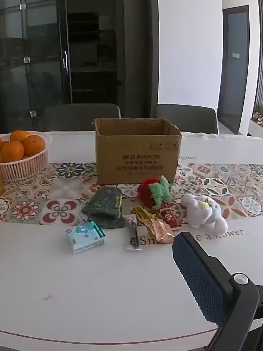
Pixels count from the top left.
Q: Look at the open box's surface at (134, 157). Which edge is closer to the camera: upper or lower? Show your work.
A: Normal (right, down, forward): (0.12, 0.56, -0.82)
Result: upper
